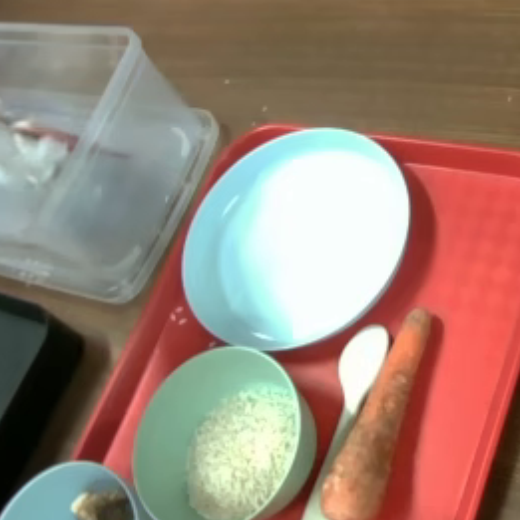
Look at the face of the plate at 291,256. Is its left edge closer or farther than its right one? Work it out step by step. Normal (right, down, forward): (-0.53, -0.42, -0.74)
Result: farther
